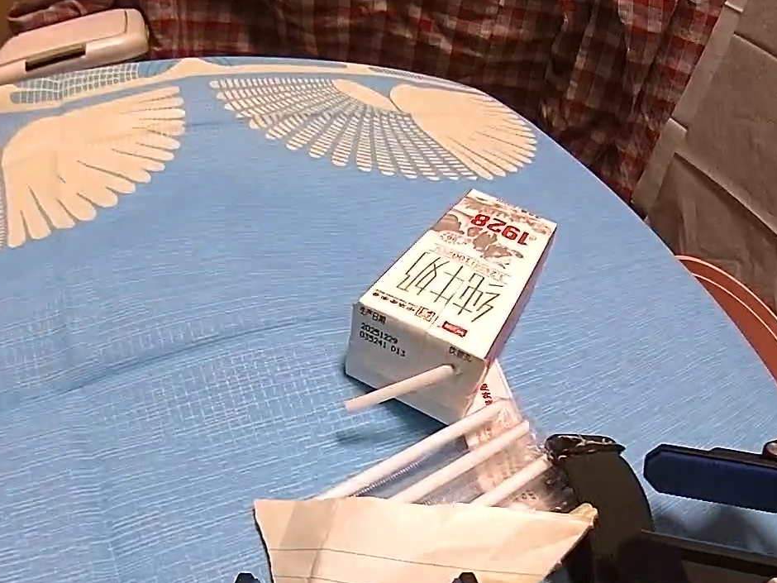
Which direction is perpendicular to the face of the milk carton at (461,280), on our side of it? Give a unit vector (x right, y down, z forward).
x=0.16, y=-0.77, z=-0.62

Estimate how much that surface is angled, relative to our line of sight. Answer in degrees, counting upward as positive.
54

